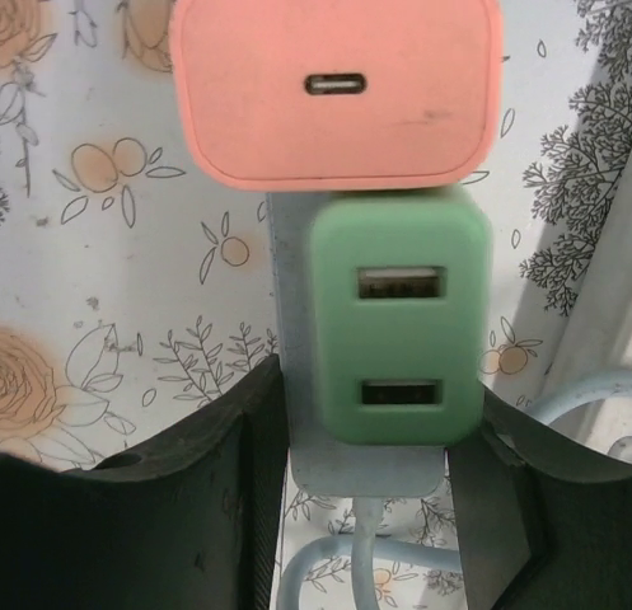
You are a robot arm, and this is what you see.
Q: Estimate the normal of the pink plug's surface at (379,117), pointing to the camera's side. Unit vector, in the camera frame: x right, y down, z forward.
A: (-0.10, 0.36, -0.93)
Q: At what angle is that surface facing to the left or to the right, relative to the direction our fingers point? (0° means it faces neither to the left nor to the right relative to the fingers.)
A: 0 degrees
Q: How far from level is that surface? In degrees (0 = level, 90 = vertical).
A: 5 degrees
